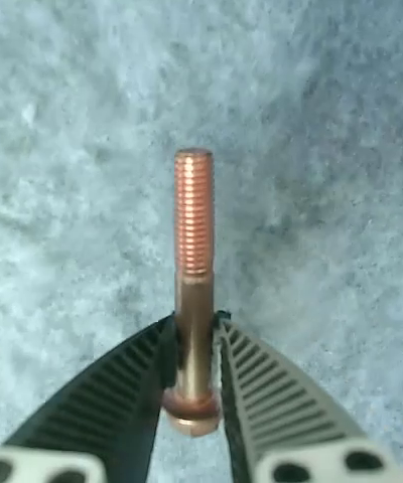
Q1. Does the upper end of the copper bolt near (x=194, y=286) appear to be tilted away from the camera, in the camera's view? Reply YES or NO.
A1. NO

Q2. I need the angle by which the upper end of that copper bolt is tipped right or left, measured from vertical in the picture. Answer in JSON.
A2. {"direction": "none", "degrees": 0}

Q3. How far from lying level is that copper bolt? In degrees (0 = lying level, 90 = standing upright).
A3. 10 deg.

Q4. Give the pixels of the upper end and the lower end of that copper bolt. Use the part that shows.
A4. (x=194, y=148) and (x=193, y=435)

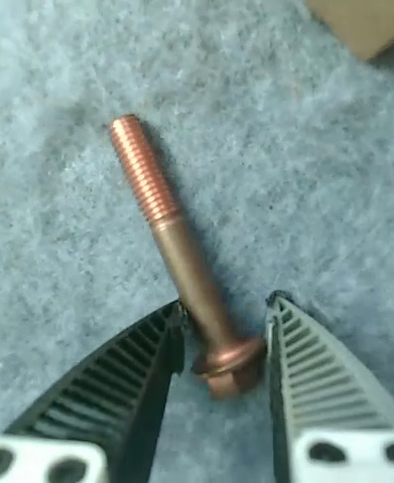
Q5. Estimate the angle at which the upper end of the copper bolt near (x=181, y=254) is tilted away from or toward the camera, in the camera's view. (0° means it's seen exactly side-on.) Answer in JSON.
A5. {"direction": "toward", "degrees": 3}

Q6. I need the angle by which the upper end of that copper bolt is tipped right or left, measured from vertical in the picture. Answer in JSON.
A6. {"direction": "left", "degrees": 24}

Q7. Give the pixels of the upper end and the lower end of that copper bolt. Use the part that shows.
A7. (x=119, y=117) and (x=243, y=391)

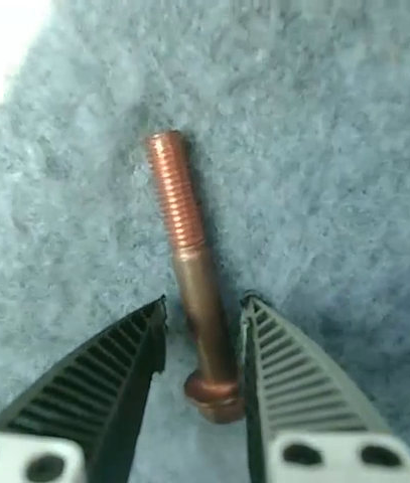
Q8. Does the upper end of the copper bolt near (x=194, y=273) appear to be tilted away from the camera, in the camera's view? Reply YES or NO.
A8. NO

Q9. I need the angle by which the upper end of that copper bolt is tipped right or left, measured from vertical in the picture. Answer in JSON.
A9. {"direction": "left", "degrees": 12}

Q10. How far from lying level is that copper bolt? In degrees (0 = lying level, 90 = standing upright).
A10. 6 deg.

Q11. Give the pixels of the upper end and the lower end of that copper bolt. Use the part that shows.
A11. (x=165, y=131) and (x=226, y=422)

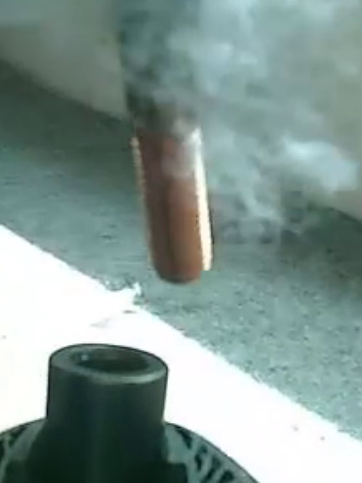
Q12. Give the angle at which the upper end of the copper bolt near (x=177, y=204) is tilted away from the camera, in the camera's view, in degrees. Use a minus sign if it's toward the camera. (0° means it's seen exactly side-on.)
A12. -34

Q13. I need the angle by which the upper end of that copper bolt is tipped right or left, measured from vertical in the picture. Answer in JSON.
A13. {"direction": "left", "degrees": 7}

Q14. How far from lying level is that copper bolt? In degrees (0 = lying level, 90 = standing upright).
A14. 76 deg.

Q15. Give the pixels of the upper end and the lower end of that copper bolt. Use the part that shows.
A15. (x=167, y=124) and (x=186, y=282)

